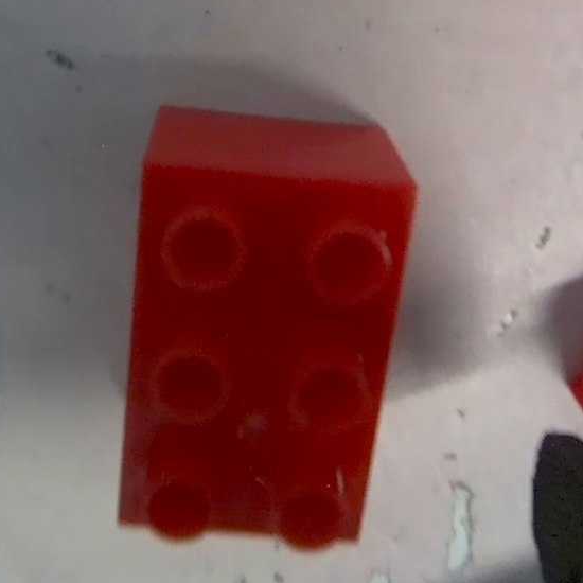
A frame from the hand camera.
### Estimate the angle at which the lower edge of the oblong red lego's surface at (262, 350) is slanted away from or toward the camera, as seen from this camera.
Away from the camera by 34°

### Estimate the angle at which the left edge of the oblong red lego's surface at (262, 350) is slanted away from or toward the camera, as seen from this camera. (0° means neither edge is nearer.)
Toward the camera by 3°

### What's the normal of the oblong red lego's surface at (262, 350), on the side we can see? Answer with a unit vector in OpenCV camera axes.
(0.08, 0.50, -0.86)

